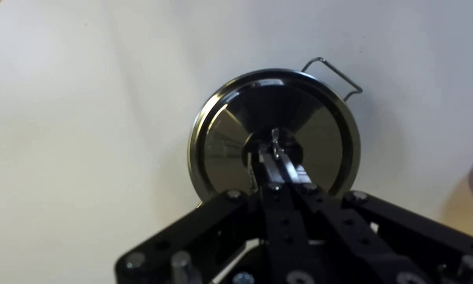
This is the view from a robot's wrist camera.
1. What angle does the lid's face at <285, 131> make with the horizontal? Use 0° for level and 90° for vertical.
2°
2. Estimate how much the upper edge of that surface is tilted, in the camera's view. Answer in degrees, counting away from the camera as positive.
-9
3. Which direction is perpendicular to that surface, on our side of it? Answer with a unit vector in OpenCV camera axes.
[0.01, 0.19, -0.98]
